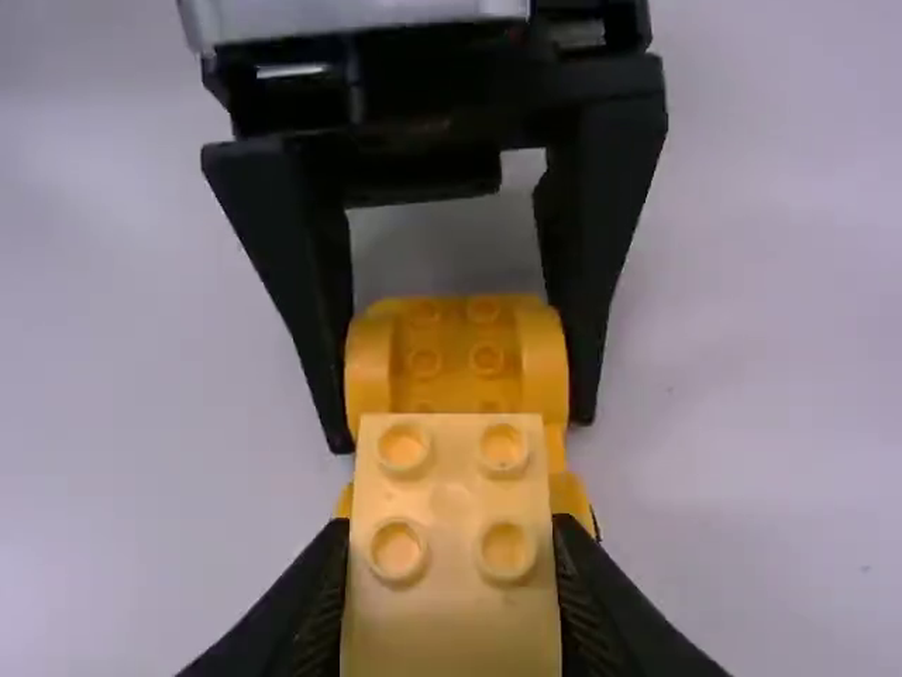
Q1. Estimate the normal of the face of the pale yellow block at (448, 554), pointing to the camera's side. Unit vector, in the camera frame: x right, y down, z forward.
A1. (-0.02, -0.52, -0.85)

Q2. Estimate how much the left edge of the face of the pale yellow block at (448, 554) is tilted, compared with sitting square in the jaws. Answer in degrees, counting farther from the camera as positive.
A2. 0

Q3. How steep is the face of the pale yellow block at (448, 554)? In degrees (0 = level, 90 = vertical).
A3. 3 degrees.

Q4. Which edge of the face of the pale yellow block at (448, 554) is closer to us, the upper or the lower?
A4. Lower.

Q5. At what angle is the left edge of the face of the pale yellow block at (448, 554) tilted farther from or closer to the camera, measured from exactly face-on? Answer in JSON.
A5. {"direction": "farther", "degrees": 2}

